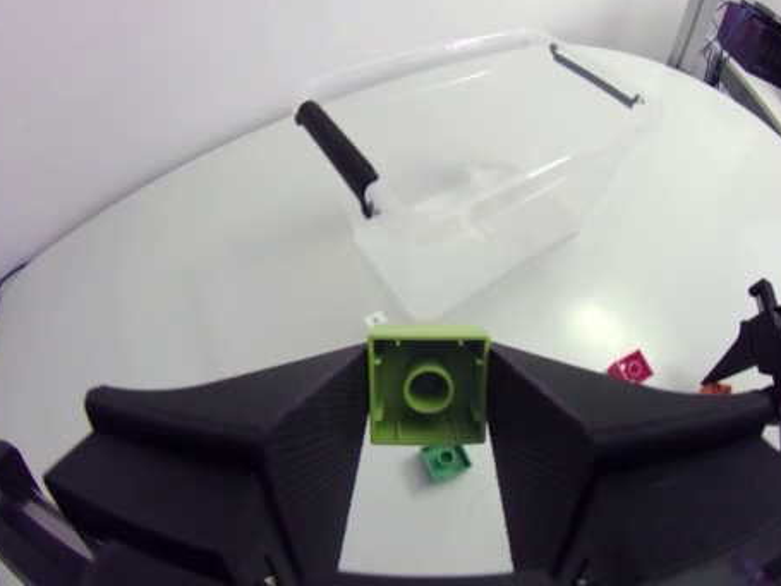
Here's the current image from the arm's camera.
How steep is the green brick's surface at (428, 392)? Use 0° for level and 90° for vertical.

35 deg.

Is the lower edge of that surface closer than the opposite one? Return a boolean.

False

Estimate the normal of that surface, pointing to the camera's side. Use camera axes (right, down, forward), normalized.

[-0.12, 0.08, -0.99]

